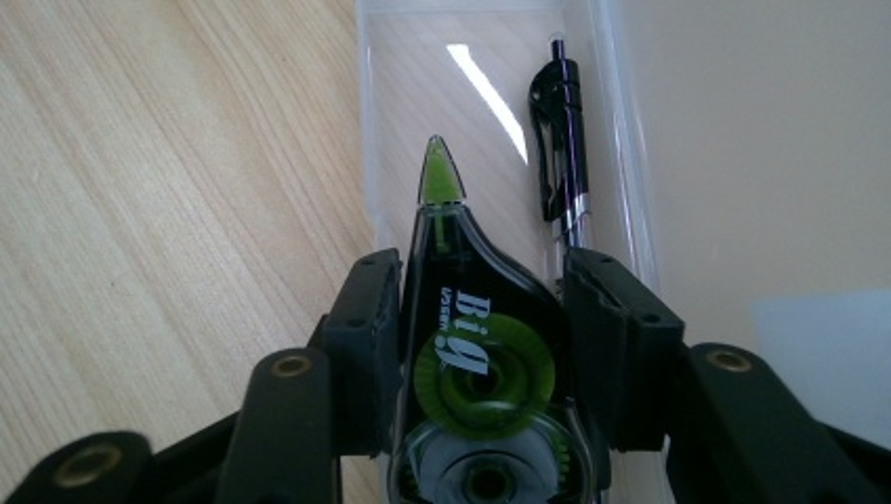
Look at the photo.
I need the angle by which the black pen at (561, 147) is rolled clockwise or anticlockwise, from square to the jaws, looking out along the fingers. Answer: 5 degrees anticlockwise
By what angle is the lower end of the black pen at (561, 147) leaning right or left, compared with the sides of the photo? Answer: 5 degrees right
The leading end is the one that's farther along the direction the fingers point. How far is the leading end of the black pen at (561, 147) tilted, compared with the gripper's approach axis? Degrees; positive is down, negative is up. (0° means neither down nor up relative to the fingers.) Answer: -70
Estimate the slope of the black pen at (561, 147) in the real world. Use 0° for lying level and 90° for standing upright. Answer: 7 degrees
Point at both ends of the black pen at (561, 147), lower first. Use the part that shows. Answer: (570, 245) and (551, 41)
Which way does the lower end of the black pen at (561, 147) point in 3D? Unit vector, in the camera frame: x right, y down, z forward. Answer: x=0.08, y=1.00, z=-0.04
